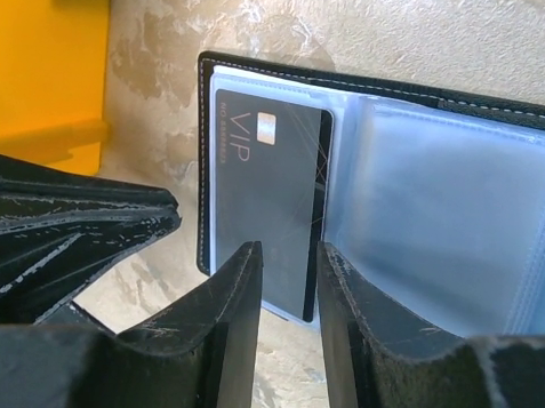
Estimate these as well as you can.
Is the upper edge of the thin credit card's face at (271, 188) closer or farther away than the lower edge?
Closer.
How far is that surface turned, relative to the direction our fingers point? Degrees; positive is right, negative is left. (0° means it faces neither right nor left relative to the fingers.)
-39
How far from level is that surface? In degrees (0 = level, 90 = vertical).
1°.
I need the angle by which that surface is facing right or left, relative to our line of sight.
Left by 40°.
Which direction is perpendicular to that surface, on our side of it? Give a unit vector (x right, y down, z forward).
[-0.61, 0.30, -0.73]
